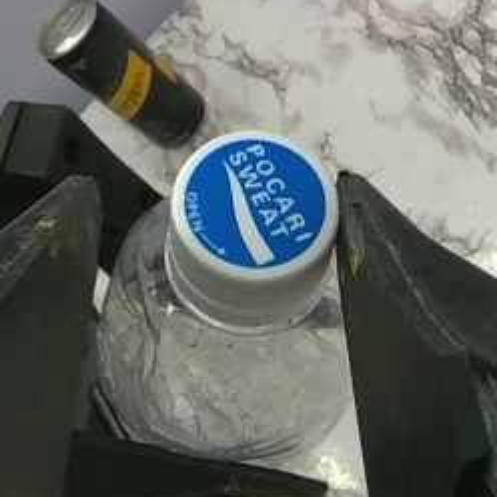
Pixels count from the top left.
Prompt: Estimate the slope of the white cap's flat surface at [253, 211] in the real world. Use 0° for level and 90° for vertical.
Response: 36°

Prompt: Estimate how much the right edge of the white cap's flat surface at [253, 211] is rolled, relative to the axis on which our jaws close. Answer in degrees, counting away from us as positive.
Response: 4

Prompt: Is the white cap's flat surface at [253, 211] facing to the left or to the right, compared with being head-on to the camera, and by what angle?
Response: right by 4°

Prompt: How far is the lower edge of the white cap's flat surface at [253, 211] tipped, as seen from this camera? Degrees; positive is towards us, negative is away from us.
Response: 28

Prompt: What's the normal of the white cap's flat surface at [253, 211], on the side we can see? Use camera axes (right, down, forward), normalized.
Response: [0.06, -0.42, -0.90]

